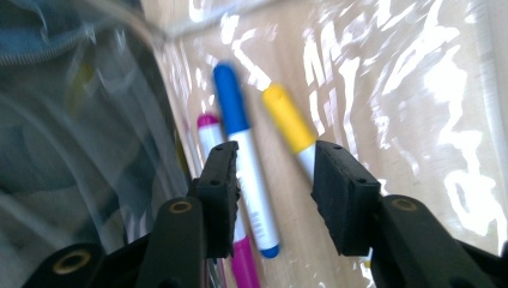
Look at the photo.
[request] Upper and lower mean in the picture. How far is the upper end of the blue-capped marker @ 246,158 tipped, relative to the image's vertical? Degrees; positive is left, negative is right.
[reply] 14
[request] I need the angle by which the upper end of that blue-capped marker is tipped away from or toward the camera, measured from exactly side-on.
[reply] 6° toward the camera
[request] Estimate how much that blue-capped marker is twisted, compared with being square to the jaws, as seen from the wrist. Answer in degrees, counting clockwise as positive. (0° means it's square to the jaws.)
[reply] -15
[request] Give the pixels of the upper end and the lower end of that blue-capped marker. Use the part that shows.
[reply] 222,63 and 271,258
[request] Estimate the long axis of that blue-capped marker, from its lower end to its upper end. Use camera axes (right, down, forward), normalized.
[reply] (-0.24, -0.97, -0.05)
